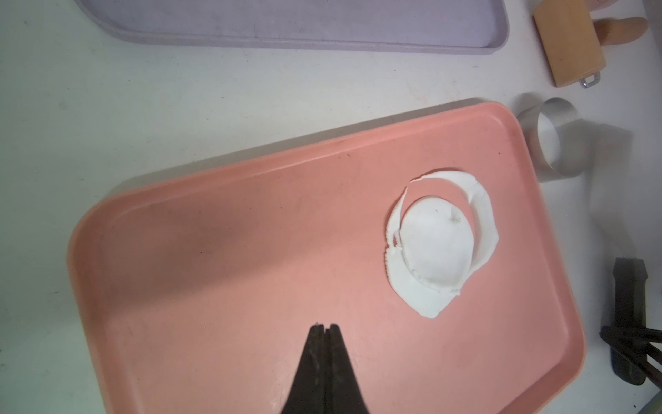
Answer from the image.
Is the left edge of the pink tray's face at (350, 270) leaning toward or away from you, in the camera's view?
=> Toward.
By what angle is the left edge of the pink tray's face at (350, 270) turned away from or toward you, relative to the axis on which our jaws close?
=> 14 degrees toward.
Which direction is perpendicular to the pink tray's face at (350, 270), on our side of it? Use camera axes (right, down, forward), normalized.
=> (0.25, -0.08, -0.96)
